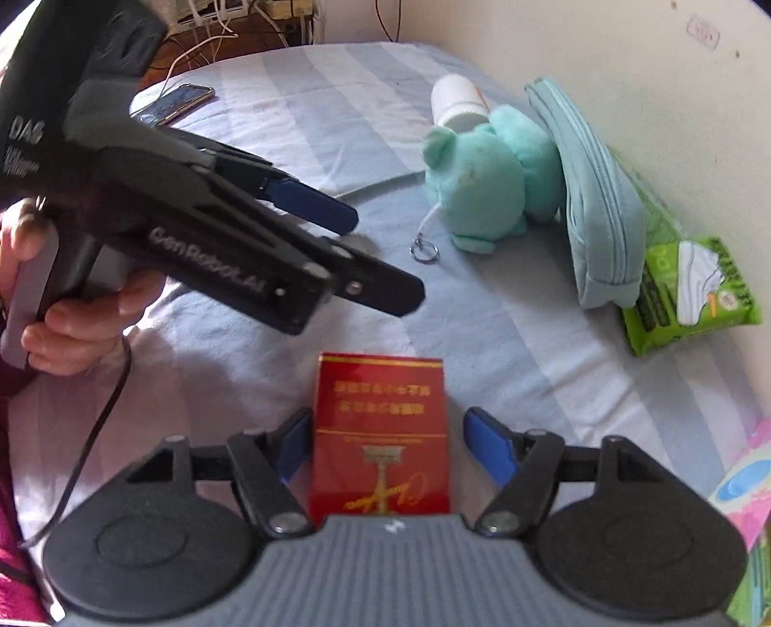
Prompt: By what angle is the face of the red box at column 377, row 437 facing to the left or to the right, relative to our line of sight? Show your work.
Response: Normal (right, down, forward): (0.07, -0.49, -0.87)
Result: Right by 3°.

